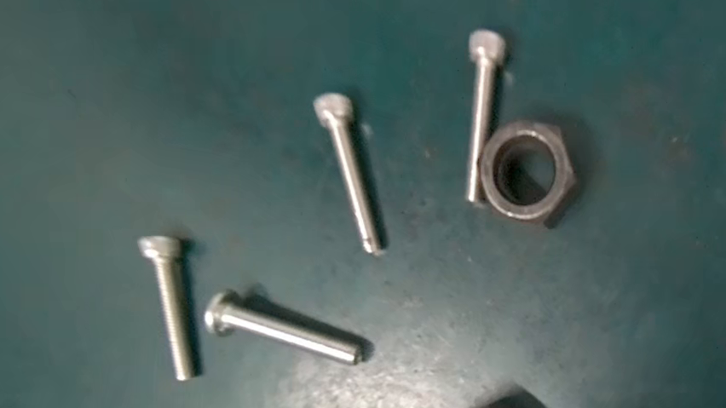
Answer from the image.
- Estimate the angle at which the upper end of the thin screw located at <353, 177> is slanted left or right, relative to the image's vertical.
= left by 15 deg
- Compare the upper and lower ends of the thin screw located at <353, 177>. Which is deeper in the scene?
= upper
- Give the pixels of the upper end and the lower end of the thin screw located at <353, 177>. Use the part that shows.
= <330, 93> and <373, 255>
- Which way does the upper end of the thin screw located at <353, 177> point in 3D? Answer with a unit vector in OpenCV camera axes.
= [-0.22, -0.95, 0.20]
